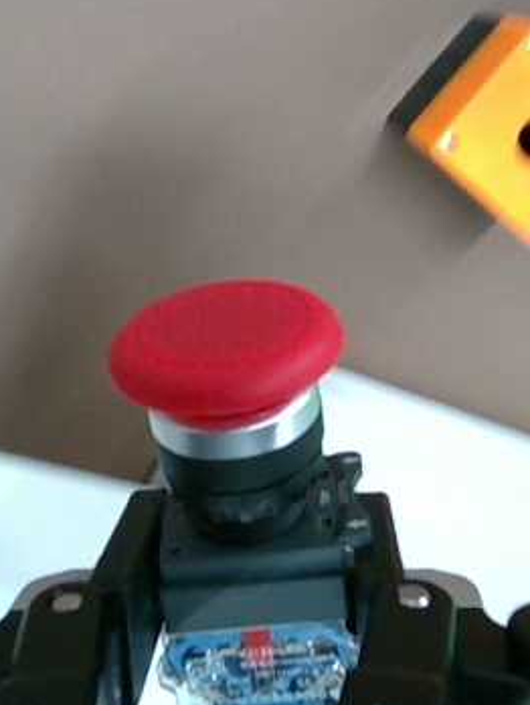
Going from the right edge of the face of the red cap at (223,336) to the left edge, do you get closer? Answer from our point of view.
no
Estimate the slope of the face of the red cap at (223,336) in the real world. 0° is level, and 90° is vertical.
85 degrees
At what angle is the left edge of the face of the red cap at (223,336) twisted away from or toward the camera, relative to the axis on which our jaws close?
3 degrees away
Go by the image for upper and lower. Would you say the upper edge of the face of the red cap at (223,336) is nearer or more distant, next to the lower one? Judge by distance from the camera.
more distant
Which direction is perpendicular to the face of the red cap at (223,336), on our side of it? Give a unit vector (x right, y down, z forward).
x=-0.08, y=-0.83, z=-0.56
